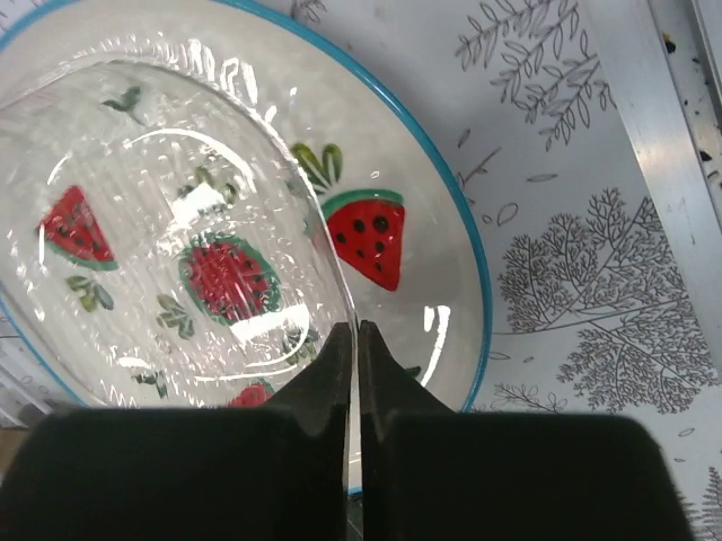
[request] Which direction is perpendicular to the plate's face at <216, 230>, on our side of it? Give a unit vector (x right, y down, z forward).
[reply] [-0.24, 0.47, -0.85]
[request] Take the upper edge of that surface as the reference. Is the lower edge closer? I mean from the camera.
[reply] Nope
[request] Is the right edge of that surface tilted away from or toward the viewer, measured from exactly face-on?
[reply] Toward
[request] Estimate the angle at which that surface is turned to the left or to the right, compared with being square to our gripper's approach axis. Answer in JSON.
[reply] {"direction": "left", "degrees": 14}
